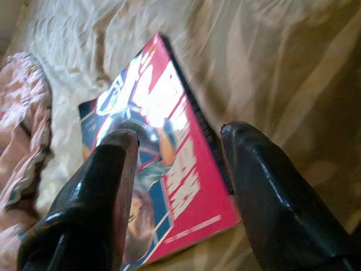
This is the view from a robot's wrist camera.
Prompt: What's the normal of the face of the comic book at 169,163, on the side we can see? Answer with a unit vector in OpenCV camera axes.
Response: [-0.67, -0.17, -0.72]

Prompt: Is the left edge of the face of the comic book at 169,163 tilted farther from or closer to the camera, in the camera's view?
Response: Farther.

